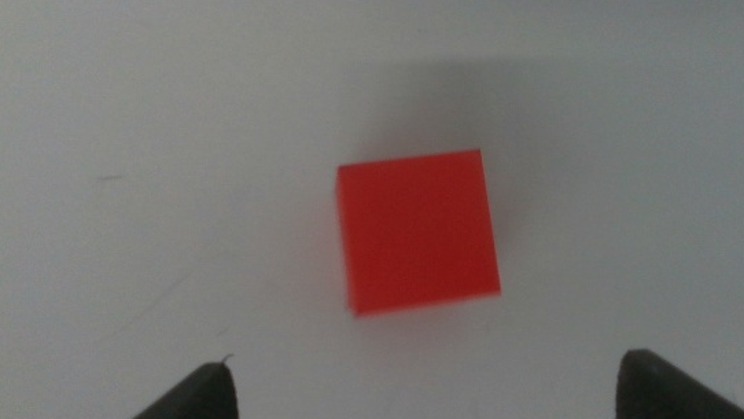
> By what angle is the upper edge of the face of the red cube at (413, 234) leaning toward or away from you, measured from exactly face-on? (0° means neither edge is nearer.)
8 degrees away from me.
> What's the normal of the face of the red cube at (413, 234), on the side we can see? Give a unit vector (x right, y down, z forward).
[0.05, -0.17, -0.98]
